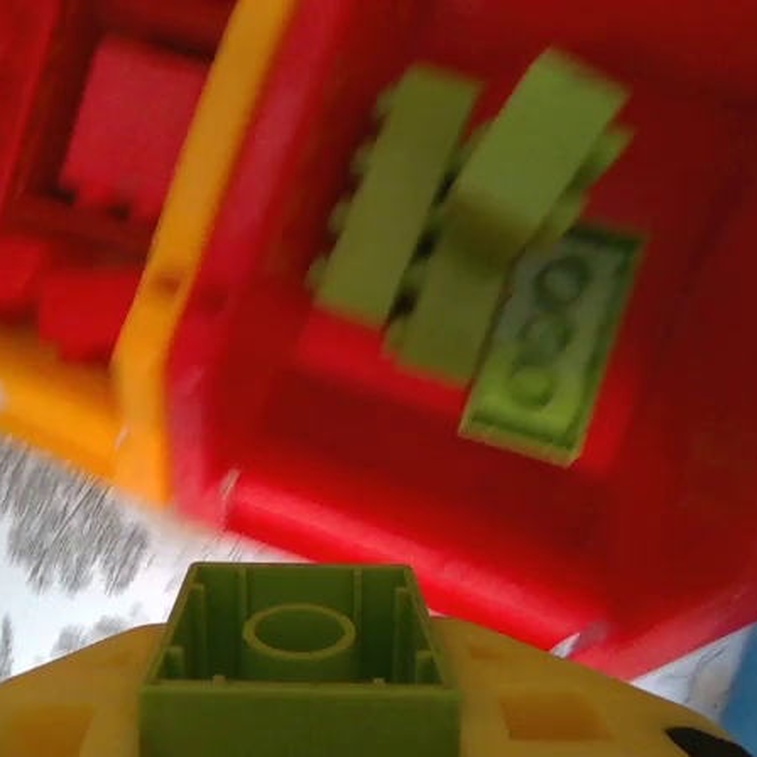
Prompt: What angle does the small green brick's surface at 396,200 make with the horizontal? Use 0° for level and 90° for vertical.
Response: 1 degree

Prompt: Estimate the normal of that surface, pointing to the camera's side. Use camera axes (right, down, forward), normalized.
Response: [-0.01, -0.02, -1.00]

